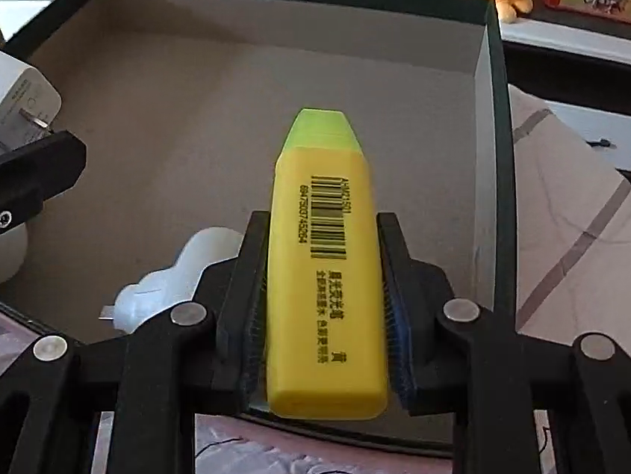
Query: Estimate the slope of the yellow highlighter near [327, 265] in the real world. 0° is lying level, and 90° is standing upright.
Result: 5°
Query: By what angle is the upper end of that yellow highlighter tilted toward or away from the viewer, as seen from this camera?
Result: away by 38°
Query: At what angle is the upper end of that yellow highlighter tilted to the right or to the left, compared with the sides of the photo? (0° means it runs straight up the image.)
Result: 0°
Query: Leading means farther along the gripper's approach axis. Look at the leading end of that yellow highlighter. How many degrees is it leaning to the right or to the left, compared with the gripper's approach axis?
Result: right by 1°
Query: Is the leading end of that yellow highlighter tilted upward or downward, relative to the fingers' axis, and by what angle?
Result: up by 23°
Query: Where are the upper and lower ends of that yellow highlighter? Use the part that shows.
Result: [327, 109] and [326, 420]
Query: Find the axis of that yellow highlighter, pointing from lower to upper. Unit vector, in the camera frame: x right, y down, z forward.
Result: (0.02, -0.80, 0.60)
